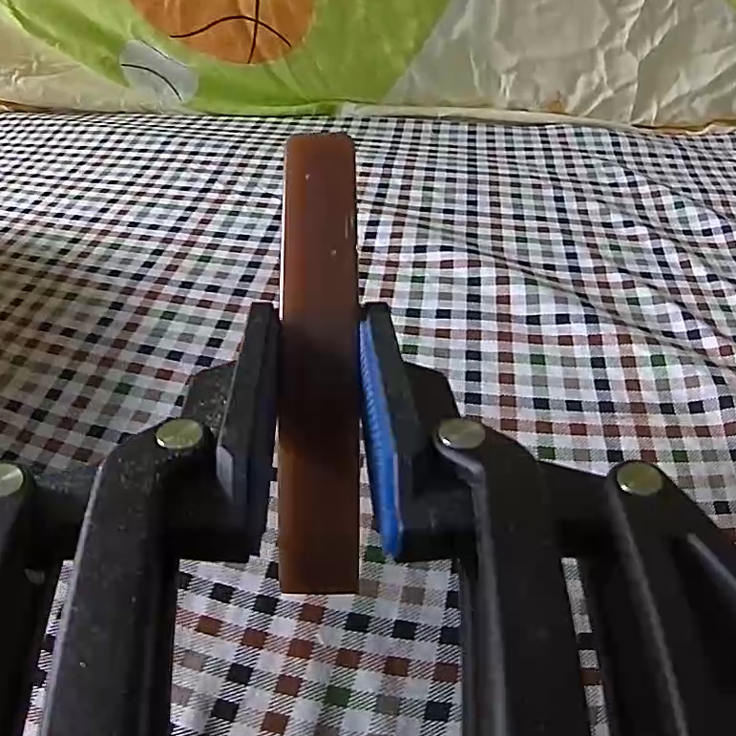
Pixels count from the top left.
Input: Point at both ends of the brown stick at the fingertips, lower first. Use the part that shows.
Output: 320,592 and 317,135
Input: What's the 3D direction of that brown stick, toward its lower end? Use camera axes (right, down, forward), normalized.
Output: (0.03, 0.99, -0.11)
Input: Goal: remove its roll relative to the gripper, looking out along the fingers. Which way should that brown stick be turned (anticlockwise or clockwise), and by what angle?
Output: 0 degrees
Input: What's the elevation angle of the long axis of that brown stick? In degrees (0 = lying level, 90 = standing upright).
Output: 38 degrees
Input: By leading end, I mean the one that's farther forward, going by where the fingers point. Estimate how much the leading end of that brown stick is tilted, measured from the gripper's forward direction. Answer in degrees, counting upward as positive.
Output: 49
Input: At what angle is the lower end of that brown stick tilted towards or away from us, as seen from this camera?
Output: 8 degrees towards us
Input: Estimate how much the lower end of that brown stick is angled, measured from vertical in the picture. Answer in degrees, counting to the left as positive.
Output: 0
